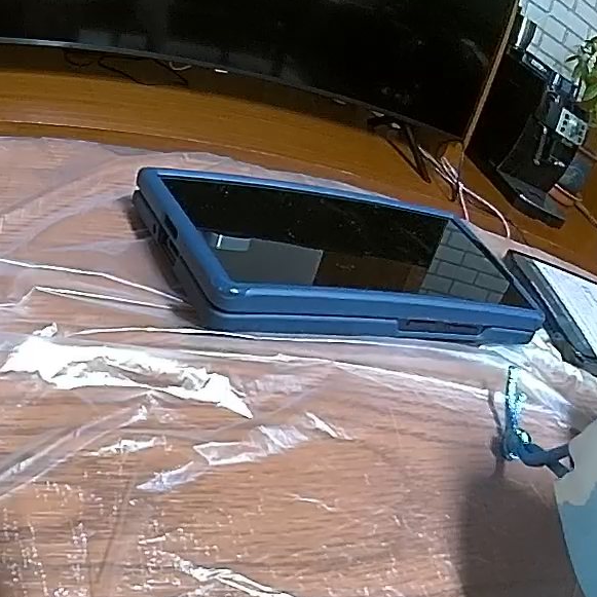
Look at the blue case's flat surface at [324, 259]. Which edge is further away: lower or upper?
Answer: The upper edge.
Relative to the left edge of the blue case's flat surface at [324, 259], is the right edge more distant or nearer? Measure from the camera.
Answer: More distant.
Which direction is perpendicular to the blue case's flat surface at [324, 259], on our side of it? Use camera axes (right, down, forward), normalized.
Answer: [0.39, -0.76, -0.52]
